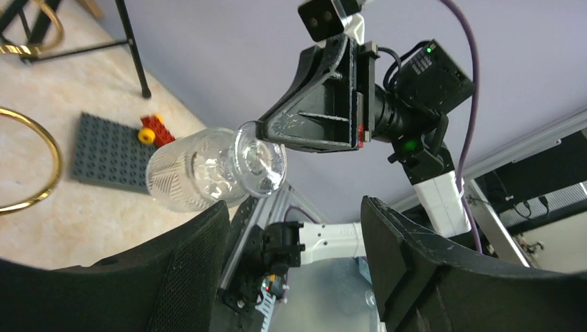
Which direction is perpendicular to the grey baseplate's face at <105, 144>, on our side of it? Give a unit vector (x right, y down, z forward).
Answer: [0.71, -0.48, -0.51]
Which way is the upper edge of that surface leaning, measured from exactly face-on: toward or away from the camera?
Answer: Away
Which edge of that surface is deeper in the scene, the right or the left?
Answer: The right edge
